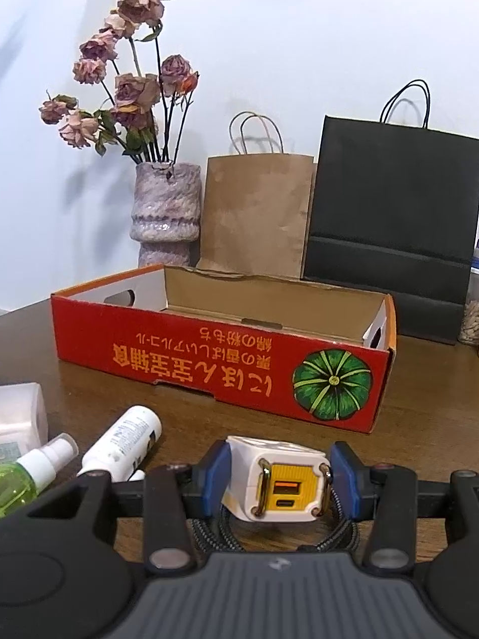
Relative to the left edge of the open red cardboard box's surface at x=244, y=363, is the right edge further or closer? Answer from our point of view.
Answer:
Closer
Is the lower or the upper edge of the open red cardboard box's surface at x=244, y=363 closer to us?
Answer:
Upper
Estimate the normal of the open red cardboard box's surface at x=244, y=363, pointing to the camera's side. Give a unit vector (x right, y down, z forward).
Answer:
(-0.36, 0.30, -0.88)
